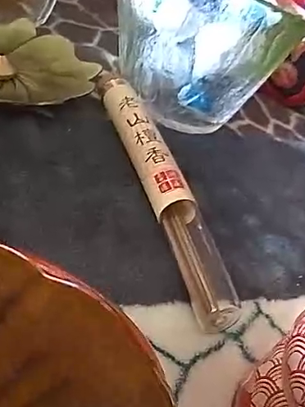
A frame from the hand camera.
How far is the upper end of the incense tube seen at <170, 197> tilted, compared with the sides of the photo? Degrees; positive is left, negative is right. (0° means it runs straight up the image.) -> 26
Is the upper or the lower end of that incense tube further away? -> upper
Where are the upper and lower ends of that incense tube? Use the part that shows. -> <100, 73> and <227, 326>
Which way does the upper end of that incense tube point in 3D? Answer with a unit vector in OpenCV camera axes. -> (-0.36, -0.75, 0.55)
